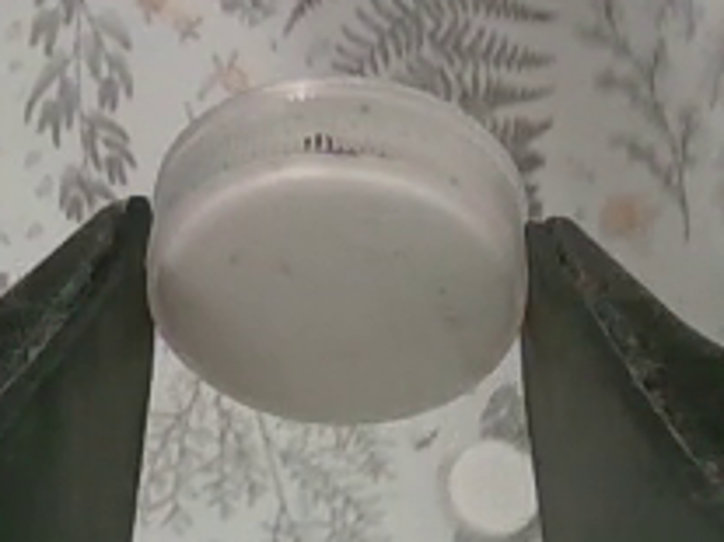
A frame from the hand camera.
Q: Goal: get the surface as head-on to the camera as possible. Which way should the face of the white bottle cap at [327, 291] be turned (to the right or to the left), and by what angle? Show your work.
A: Normal (right, down, forward): x=-0.01, y=0.67, z=-0.75
Result: turn it right by 2°
